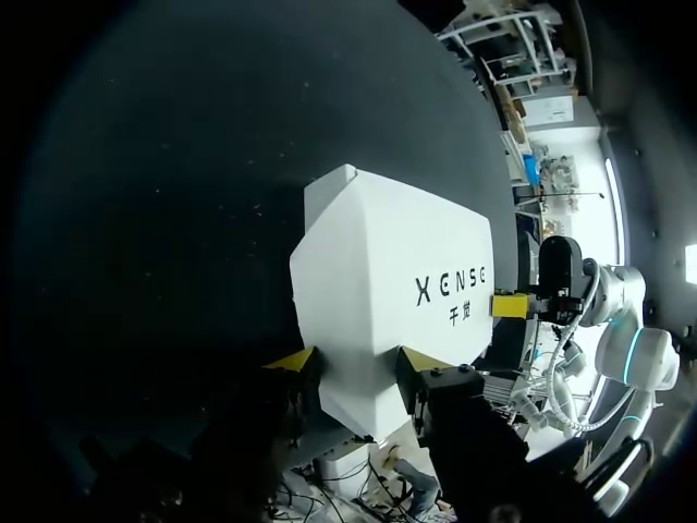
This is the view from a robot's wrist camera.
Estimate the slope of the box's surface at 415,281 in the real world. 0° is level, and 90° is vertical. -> 1°
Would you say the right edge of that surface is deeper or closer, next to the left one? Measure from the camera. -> deeper
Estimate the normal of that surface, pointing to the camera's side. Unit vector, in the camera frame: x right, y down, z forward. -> [0.62, -0.02, -0.78]
